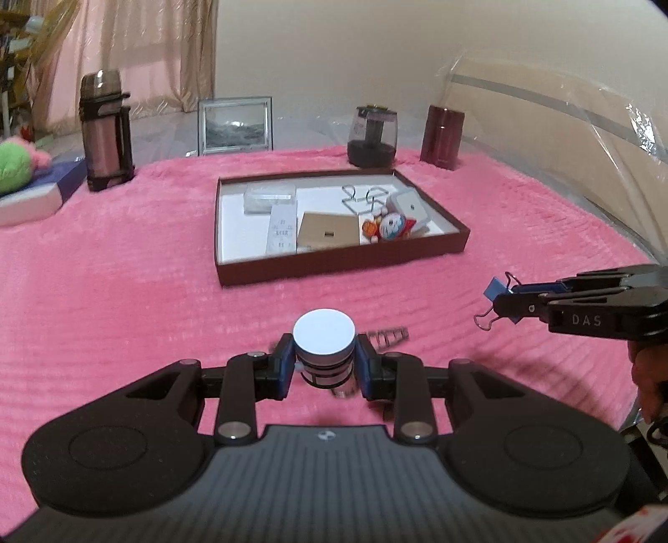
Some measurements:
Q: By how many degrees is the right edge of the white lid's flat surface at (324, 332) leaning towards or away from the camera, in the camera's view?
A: towards the camera by 3 degrees
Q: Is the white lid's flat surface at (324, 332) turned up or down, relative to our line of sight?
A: up
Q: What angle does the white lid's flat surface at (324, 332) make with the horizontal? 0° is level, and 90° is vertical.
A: 6 degrees
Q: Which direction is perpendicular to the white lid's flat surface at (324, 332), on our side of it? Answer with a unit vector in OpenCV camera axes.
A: x=-0.02, y=-0.80, z=-0.61
